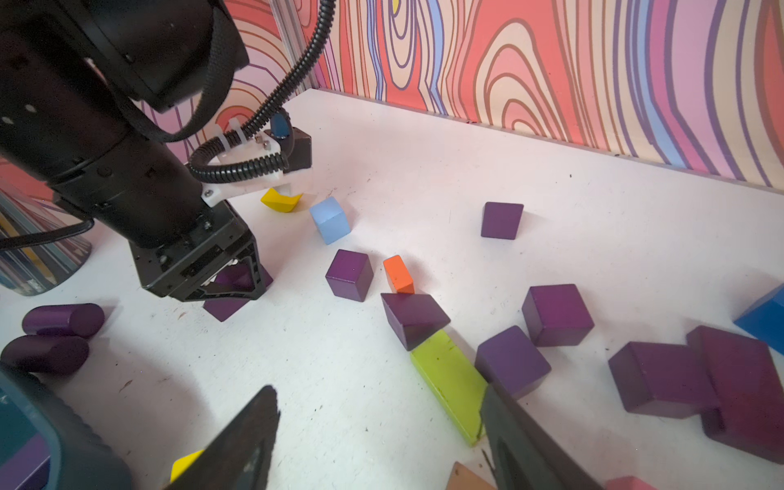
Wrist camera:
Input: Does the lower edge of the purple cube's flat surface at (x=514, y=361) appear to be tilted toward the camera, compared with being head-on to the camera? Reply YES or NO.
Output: YES
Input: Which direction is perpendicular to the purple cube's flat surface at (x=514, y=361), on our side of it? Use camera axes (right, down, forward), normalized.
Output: [-0.13, -0.59, -0.79]
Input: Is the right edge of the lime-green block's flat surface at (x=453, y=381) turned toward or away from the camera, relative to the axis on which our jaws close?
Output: toward the camera
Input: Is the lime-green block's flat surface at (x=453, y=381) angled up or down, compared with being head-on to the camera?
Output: up
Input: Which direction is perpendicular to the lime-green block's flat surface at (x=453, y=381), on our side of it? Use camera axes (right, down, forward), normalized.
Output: [-0.15, -0.64, -0.76]
